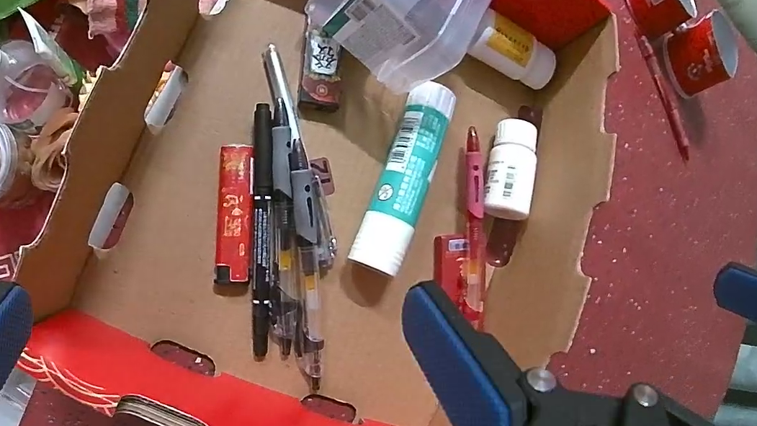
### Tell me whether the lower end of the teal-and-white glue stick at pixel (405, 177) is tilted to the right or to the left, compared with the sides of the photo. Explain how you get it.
Ends: lower (370, 270); upper (434, 81)
Result: to the left

